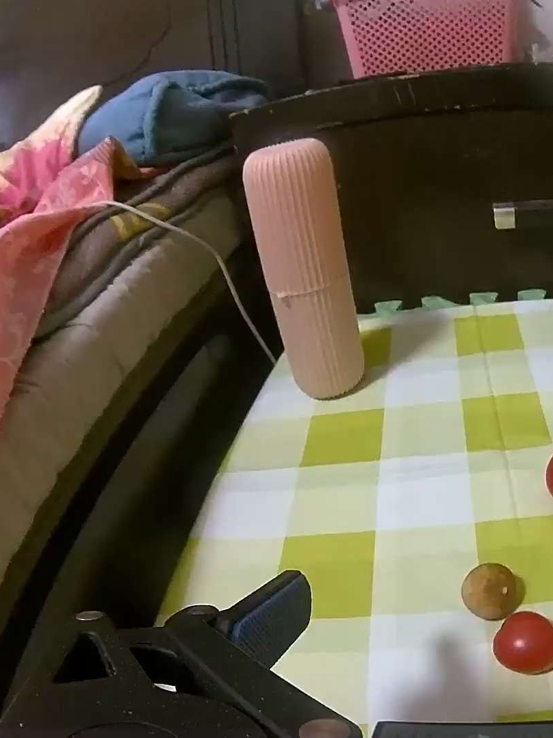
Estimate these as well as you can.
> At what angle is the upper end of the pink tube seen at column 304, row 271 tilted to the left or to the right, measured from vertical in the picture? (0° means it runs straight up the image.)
12 degrees left
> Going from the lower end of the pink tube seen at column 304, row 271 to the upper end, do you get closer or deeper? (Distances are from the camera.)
Closer
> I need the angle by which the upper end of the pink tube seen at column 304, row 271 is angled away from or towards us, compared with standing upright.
0 degrees
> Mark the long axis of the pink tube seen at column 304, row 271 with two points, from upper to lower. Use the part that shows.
column 279, row 143 and column 335, row 398
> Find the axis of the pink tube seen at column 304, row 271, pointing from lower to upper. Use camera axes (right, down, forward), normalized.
(-0.28, -0.82, -0.50)
